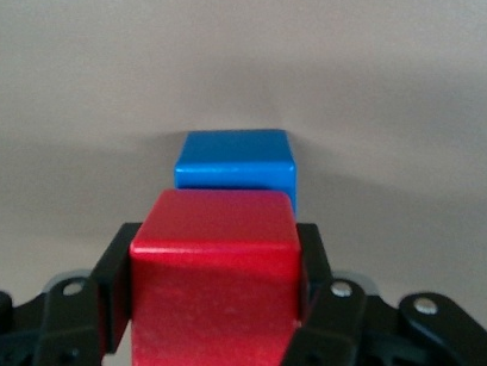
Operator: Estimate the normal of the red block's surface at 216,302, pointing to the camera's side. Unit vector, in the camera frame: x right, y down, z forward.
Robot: x=0.01, y=0.30, z=-0.95
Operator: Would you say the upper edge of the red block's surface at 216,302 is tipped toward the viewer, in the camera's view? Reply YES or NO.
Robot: YES
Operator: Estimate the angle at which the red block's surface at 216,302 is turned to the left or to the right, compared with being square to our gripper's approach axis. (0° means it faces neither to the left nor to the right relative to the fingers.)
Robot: 1° to the right
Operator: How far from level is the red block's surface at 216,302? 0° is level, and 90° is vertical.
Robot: 5°
